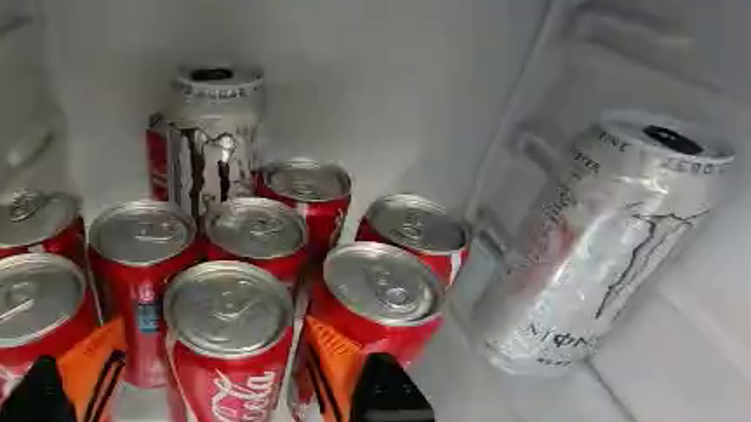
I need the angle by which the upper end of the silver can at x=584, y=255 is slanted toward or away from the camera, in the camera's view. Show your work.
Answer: Ends: upper x=671, y=118; lower x=507, y=370
Axis, lower to upper (right, down, forward): x=0.21, y=-0.86, z=-0.46
Result: 27° toward
